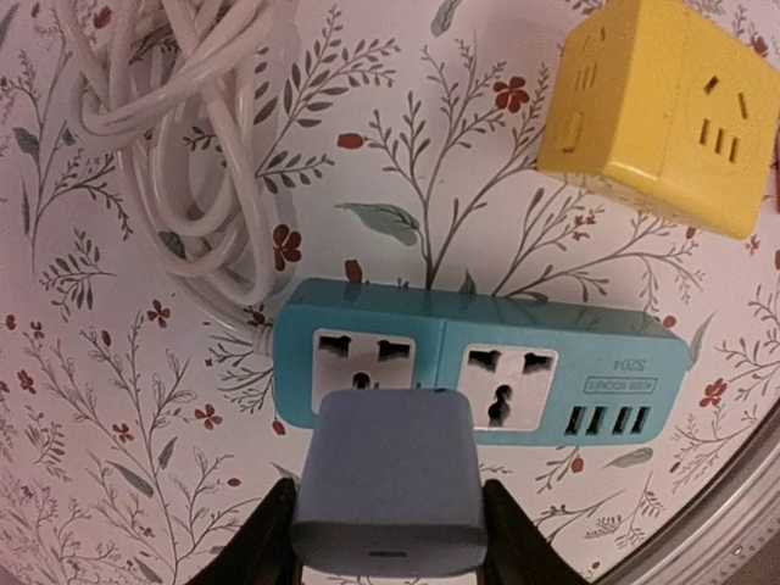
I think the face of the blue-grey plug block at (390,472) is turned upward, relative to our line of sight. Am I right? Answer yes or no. yes
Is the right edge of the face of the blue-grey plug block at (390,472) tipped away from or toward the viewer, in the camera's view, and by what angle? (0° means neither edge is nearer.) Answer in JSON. {"direction": "toward", "degrees": 3}
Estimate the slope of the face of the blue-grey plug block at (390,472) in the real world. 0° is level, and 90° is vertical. 78°
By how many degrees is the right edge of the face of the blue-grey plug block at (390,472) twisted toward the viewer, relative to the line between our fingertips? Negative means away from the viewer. 3
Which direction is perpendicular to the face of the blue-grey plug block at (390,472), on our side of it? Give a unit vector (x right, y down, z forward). (-0.05, -0.88, -0.48)
